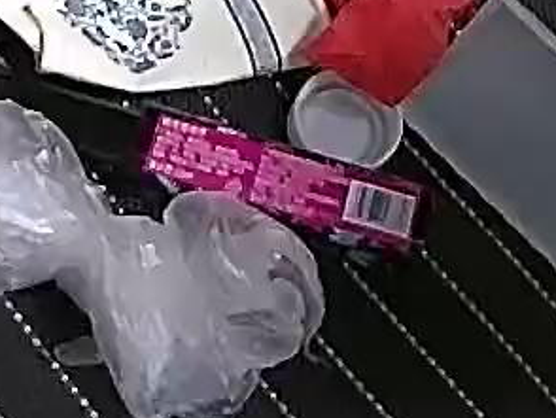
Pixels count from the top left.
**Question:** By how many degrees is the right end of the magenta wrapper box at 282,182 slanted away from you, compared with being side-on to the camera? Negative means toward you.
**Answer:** 5

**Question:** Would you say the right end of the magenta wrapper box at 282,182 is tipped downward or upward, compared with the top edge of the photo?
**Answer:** down

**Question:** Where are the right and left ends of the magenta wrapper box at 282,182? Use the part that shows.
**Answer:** 419,227 and 145,135

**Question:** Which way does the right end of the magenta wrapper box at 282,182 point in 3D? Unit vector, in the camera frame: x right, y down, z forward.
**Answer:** x=0.94, y=0.32, z=0.09

